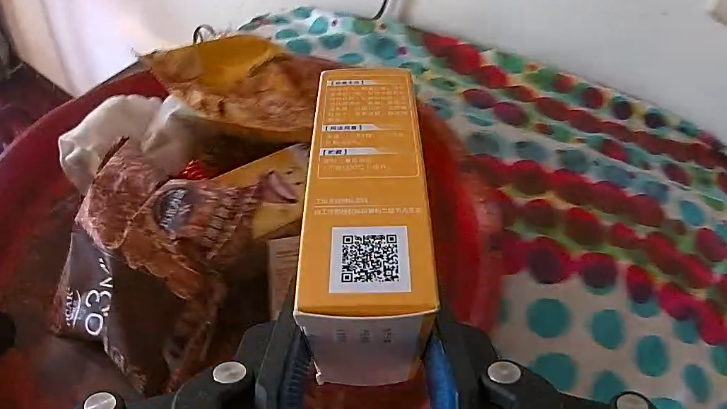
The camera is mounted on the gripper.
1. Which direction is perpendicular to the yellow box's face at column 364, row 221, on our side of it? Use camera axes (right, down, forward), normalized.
x=-0.03, y=-0.60, z=-0.80
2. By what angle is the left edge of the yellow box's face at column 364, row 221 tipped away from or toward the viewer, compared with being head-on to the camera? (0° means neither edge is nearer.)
2° away
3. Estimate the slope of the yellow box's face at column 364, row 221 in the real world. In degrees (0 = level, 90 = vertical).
7°
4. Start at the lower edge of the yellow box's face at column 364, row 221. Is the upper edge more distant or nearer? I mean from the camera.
more distant
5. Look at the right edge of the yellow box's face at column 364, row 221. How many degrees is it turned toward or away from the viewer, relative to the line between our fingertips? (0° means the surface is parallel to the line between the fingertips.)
2° toward
